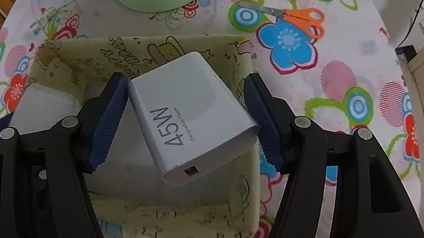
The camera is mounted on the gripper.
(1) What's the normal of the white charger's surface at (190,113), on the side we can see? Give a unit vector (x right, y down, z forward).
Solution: x=-0.08, y=-0.43, z=-0.90
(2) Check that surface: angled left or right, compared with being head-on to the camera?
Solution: left
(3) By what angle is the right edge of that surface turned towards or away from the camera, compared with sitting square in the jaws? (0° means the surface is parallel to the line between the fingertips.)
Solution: 10 degrees towards
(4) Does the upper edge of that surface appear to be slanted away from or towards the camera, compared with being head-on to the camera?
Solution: away
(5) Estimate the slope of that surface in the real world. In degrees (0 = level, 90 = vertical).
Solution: 13 degrees
